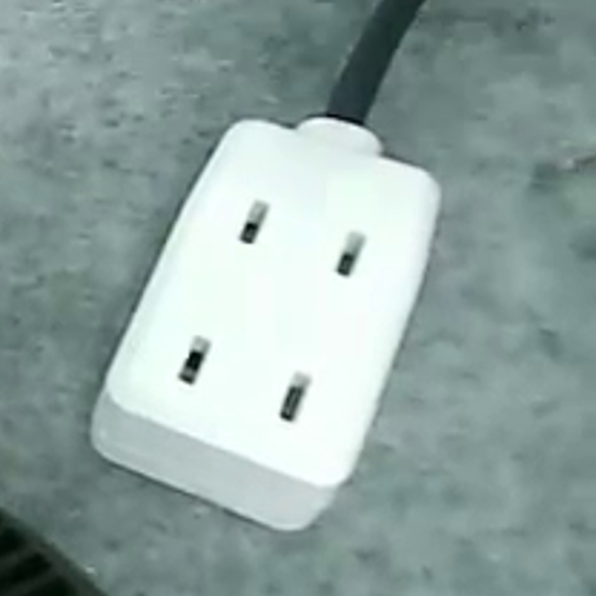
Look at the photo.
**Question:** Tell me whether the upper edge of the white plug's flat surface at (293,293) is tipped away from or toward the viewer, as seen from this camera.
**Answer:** away

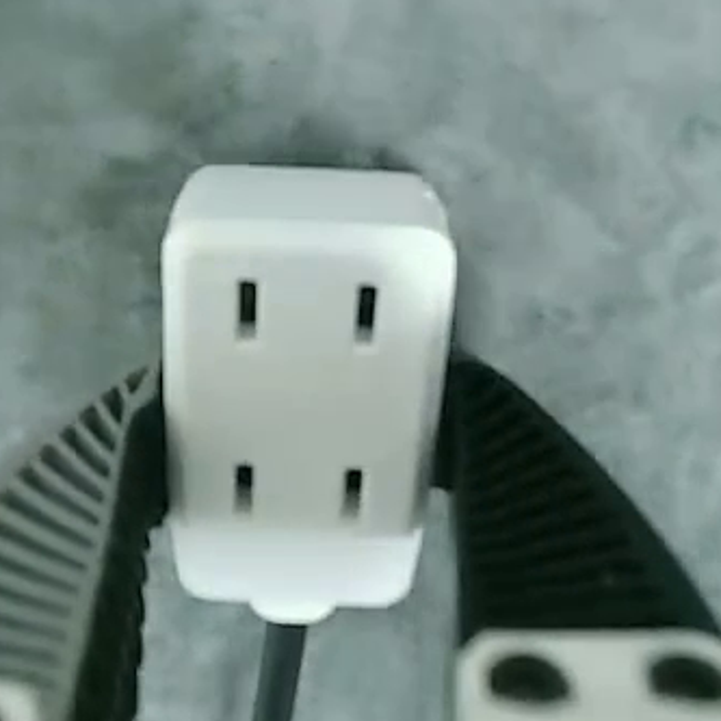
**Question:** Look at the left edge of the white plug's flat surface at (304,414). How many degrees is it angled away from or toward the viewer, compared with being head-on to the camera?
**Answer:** away by 4 degrees

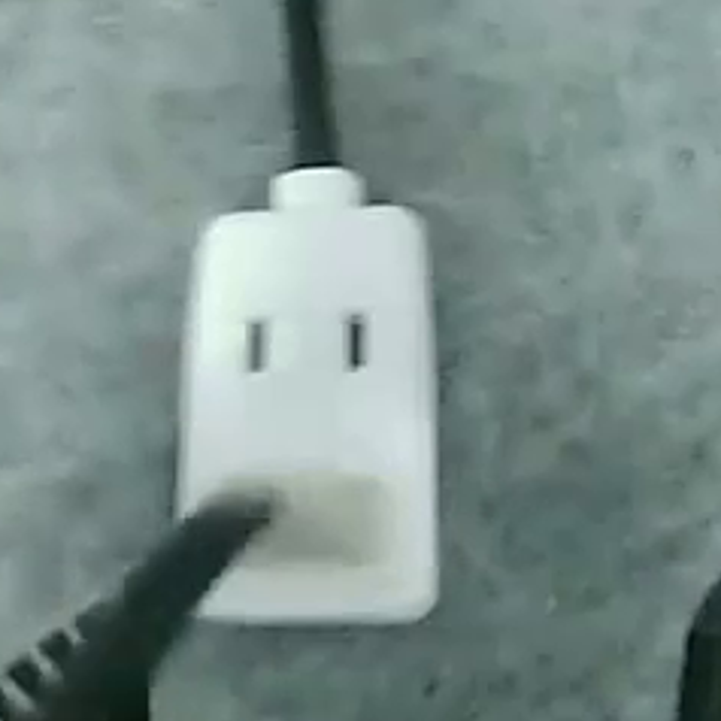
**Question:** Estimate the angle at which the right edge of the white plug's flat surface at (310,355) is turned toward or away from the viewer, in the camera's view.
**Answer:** toward by 7 degrees

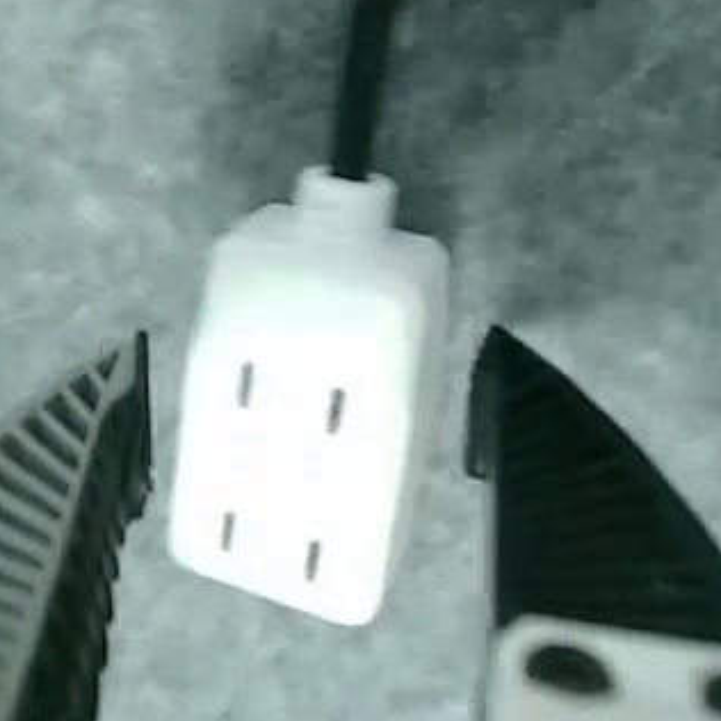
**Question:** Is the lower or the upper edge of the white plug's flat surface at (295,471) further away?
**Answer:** lower

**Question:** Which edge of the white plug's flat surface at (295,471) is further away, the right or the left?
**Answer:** left

